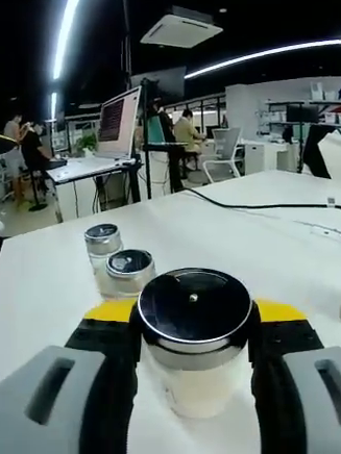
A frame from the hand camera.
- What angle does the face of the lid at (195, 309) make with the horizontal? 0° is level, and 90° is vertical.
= 3 degrees
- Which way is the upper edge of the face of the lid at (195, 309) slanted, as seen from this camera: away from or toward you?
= away
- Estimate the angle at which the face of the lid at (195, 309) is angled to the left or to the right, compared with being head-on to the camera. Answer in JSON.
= {"direction": "left", "degrees": 4}
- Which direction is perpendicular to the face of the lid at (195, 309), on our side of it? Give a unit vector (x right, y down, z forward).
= x=-0.10, y=-0.89, z=-0.44
